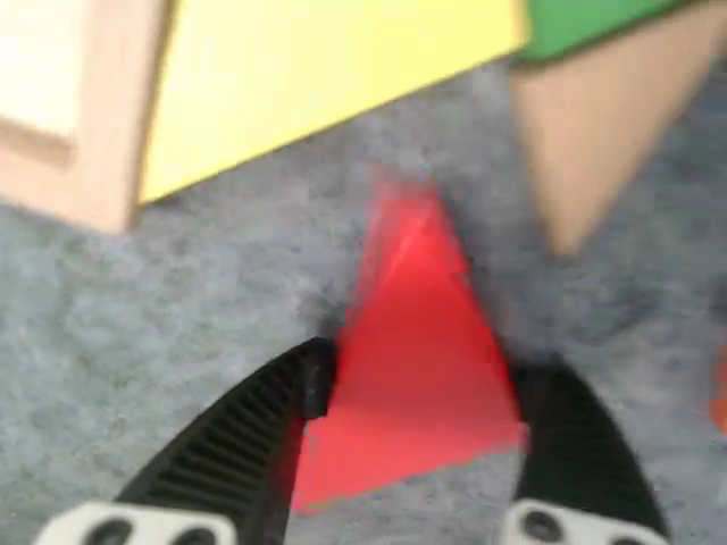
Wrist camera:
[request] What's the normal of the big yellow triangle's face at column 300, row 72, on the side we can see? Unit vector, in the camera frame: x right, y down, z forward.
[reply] x=-0.08, y=0.52, z=-0.85
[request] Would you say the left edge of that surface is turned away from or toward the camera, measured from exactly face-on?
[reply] away
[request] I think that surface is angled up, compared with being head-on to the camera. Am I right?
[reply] no
